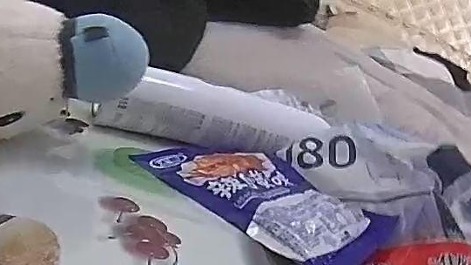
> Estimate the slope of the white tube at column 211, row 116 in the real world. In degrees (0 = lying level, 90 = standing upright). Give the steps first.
Ends: right column 325, row 141; left column 95, row 100
Axis, left to right (right, down, forward): x=0.94, y=0.18, z=0.28
Up: x=0.38, y=-0.90, z=-0.23
Result: 8°
